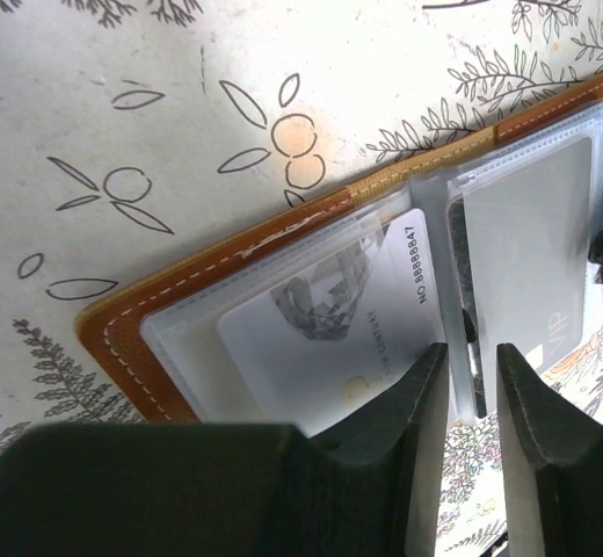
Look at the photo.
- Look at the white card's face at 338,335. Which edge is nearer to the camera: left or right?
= The left edge.
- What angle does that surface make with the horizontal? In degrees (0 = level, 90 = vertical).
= 2 deg.
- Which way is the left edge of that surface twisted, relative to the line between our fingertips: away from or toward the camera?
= Toward the camera.
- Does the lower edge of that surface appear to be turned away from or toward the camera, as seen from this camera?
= Away from the camera.
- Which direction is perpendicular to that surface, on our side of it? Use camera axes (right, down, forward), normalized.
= x=0.39, y=0.39, z=-0.84
